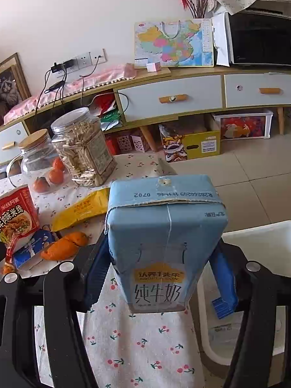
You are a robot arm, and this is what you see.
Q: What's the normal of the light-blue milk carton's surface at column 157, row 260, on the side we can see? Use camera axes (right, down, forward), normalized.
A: [-0.01, 0.57, -0.82]
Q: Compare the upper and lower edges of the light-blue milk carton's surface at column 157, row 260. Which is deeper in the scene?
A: Lower
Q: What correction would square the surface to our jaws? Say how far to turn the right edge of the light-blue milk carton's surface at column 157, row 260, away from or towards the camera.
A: Turn it 3° towards the camera
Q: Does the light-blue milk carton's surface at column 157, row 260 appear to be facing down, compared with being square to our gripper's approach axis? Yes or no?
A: Yes
